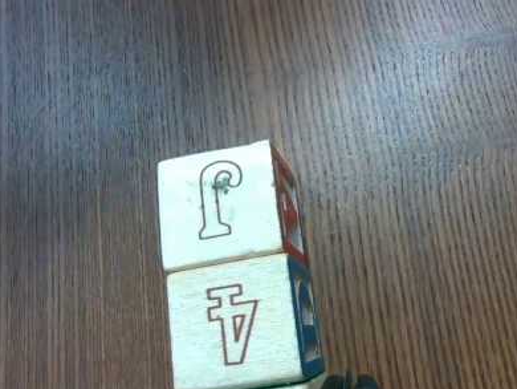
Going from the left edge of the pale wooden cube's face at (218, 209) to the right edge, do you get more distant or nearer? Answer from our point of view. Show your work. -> Normal (right, down, forward): [-0.29, -0.31, -0.90]
Result: Nearer.
